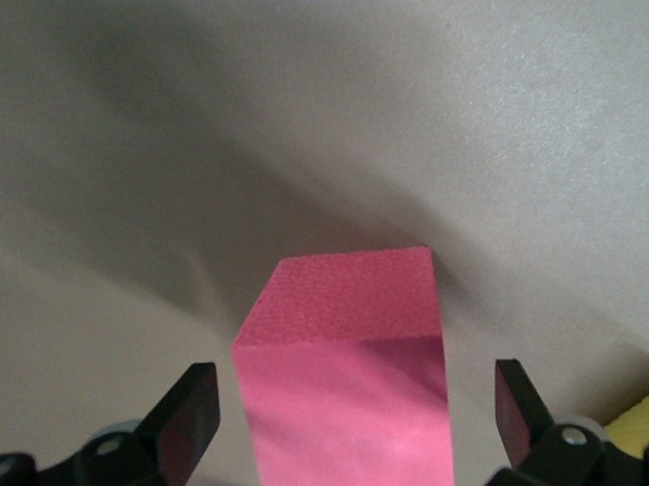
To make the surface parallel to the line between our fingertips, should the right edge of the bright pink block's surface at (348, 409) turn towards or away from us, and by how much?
turn it 2° away from us
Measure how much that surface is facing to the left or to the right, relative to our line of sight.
7° to the left
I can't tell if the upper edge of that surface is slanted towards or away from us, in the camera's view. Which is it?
towards us
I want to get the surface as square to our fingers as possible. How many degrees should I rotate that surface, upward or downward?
turn it 8° upward
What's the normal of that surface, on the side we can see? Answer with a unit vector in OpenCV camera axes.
(-0.15, 0.35, -0.92)
